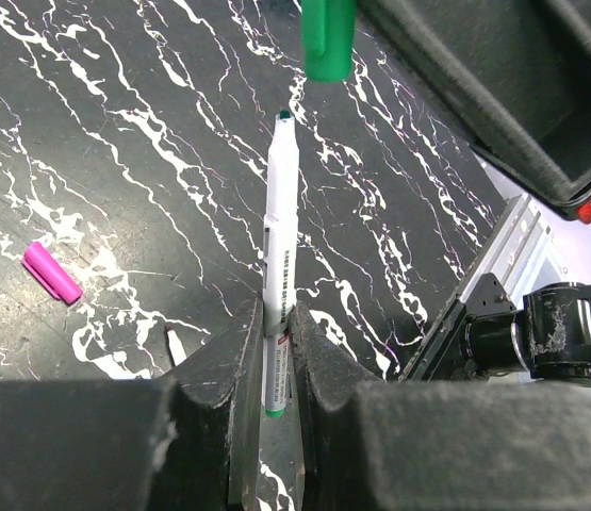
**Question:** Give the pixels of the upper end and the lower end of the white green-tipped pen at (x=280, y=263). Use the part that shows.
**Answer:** (x=285, y=111) and (x=274, y=416)

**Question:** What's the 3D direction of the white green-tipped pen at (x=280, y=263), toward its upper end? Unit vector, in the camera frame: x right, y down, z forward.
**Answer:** [0.05, -0.85, -0.52]

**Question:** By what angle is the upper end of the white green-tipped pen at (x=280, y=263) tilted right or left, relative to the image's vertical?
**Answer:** right by 2 degrees

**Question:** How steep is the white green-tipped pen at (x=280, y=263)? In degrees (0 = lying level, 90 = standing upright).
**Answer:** 41 degrees

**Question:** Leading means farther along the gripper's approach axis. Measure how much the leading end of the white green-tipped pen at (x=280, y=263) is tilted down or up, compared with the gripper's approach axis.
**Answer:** up by 72 degrees

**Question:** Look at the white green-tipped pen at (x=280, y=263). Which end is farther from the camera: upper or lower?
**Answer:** the lower end

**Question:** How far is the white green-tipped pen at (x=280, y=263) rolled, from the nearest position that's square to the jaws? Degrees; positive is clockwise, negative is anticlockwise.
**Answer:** 2

